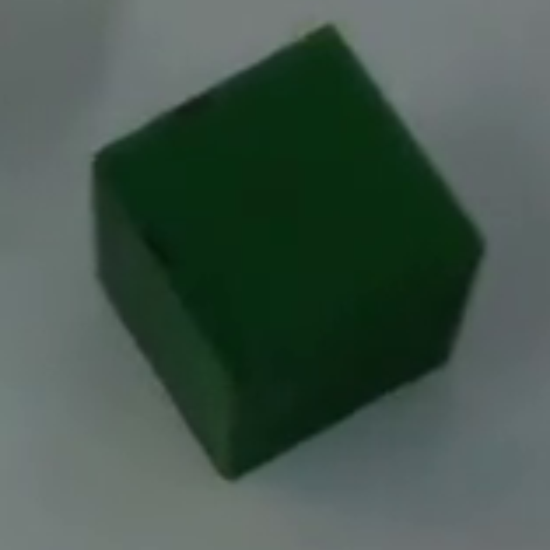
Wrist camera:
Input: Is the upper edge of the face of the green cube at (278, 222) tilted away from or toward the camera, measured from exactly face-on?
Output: away from the camera
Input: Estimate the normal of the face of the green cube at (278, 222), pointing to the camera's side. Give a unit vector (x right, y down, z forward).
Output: [0.04, -0.43, -0.90]
